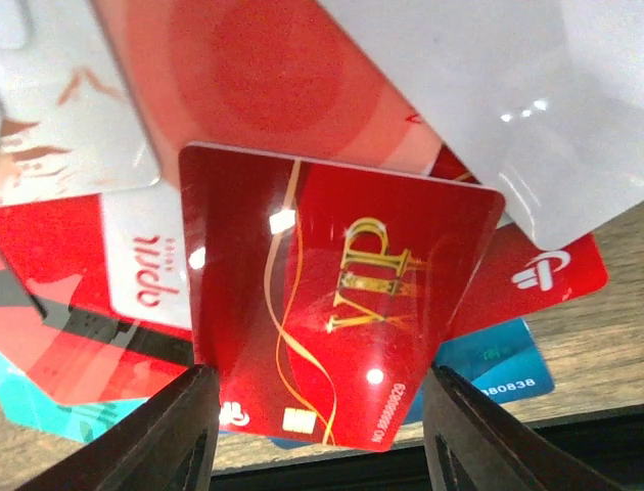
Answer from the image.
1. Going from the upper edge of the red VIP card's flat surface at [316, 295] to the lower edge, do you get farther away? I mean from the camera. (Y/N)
Y
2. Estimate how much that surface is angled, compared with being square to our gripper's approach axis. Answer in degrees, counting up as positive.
-11
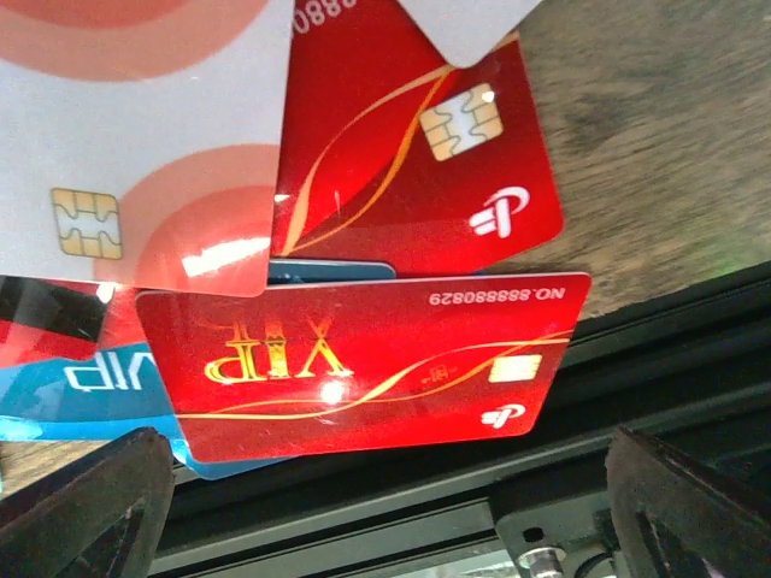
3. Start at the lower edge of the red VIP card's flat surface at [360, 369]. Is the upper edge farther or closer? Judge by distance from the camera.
closer
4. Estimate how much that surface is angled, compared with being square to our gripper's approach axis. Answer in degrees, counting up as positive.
-14
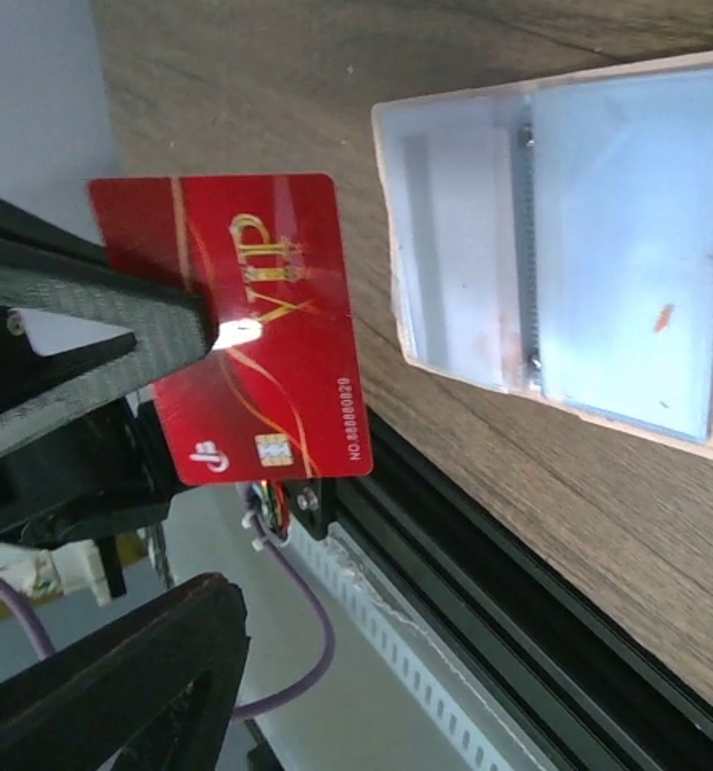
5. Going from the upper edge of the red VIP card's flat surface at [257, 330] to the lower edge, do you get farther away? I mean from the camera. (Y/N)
Y
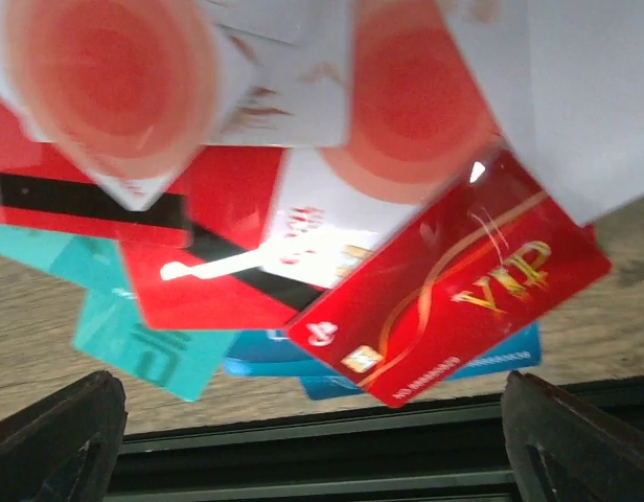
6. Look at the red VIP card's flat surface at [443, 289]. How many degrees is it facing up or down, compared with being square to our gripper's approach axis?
5° down
